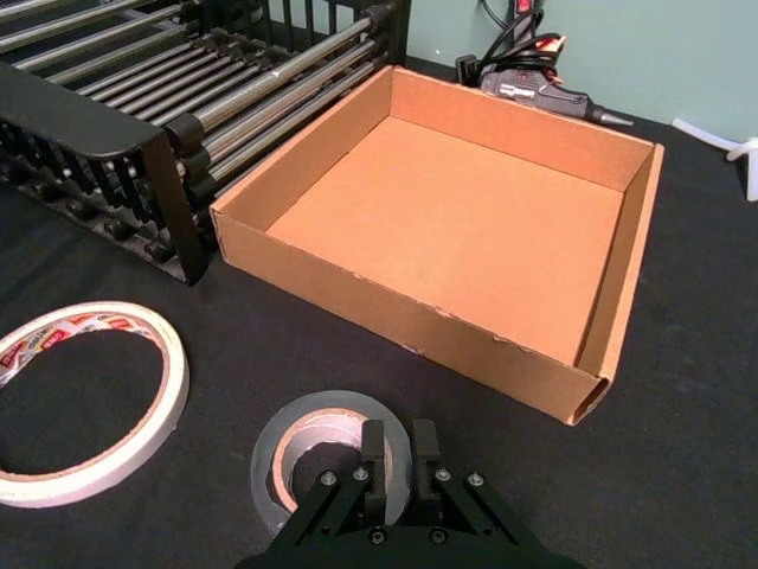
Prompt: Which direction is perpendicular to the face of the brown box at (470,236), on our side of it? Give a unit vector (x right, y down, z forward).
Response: (0.05, -0.66, -0.75)

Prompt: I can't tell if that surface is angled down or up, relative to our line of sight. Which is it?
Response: up

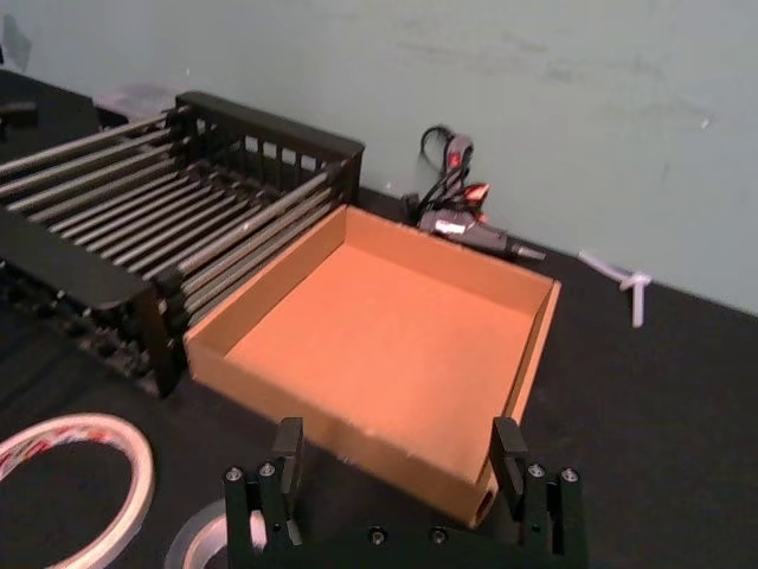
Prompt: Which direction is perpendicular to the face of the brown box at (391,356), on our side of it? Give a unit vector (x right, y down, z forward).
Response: (0.11, -0.77, -0.63)

